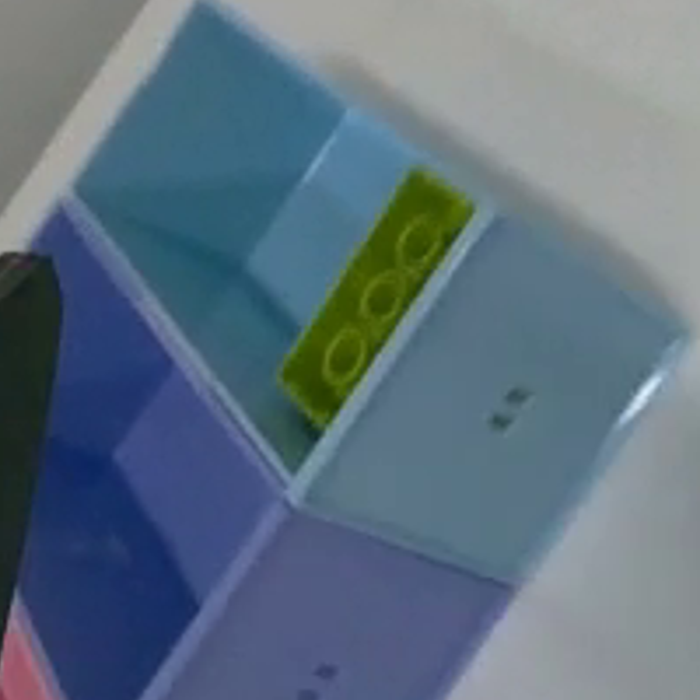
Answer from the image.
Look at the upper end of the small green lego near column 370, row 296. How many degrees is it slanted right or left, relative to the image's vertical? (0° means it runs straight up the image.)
Right by 34°.
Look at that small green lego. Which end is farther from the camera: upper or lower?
The lower end.
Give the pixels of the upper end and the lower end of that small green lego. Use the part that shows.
column 445, row 183 and column 293, row 411
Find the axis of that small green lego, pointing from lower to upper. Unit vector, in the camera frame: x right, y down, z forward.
[0.54, -0.79, -0.29]
